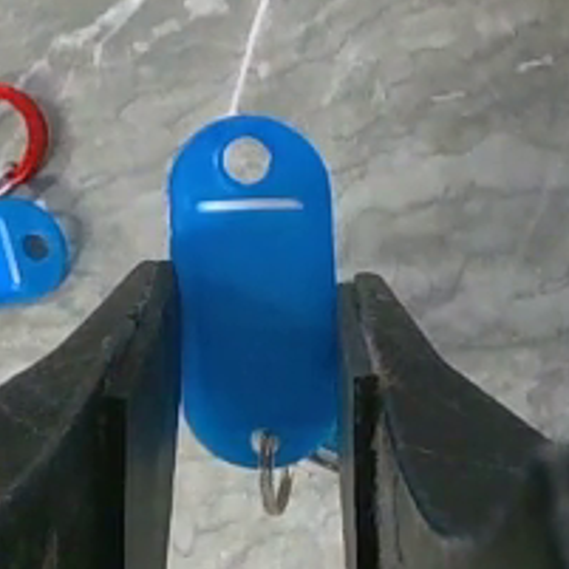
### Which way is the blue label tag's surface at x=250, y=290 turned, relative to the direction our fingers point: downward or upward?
Up

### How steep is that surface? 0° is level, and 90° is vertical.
16°

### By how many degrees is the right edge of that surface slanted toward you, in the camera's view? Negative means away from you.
5

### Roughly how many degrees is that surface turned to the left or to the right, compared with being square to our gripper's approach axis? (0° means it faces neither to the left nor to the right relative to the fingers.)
Left by 3°

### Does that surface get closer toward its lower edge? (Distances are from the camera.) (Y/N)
N

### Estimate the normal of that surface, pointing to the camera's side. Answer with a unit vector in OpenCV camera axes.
[-0.06, 0.20, -0.98]

